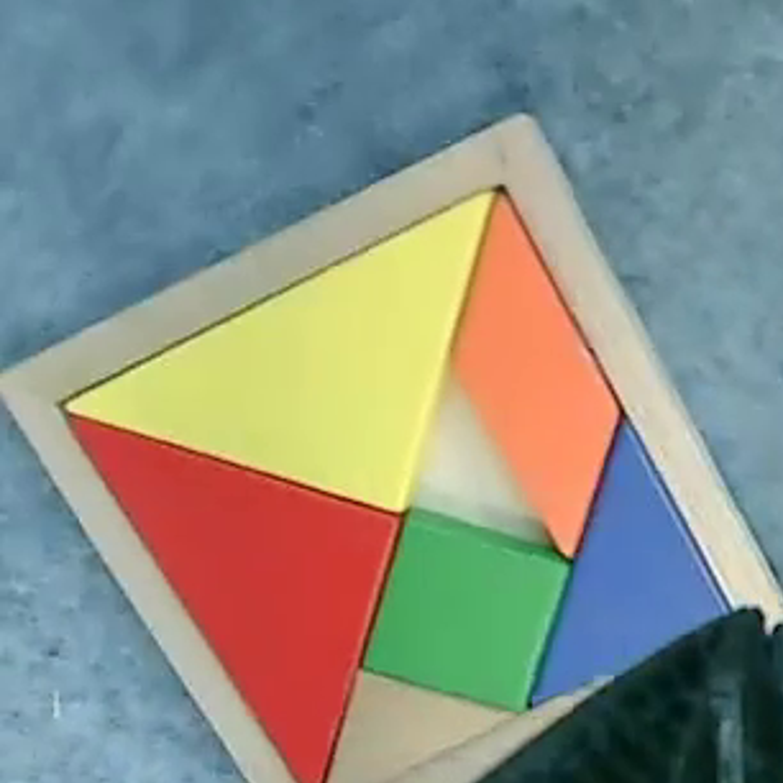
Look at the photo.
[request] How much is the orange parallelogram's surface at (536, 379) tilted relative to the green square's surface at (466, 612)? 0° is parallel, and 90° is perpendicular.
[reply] 1 degree.
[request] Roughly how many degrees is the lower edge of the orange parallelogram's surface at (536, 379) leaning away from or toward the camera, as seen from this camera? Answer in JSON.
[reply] {"direction": "away", "degrees": 9}
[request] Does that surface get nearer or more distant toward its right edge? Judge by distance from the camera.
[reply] Nearer.
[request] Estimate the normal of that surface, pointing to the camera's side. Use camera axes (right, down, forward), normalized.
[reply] (-0.31, 0.17, -0.93)
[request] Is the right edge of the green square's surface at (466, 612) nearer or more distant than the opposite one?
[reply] Nearer.
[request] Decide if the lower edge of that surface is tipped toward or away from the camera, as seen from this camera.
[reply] Away.
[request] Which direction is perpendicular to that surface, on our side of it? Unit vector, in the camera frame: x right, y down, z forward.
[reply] (-0.31, 0.18, -0.94)
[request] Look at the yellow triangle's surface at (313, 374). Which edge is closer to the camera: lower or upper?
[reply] Upper.
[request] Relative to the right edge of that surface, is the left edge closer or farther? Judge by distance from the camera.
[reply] Farther.
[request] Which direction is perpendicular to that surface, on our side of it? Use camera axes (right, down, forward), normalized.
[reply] (-0.33, 0.16, -0.93)
